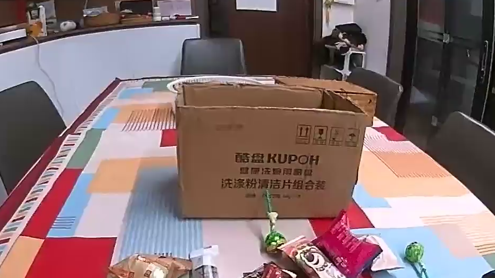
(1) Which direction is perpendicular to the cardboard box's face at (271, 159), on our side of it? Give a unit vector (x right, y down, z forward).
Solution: x=0.11, y=0.36, z=-0.93
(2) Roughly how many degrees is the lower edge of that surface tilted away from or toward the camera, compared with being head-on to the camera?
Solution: 25° away from the camera
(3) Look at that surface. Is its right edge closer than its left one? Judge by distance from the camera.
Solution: No
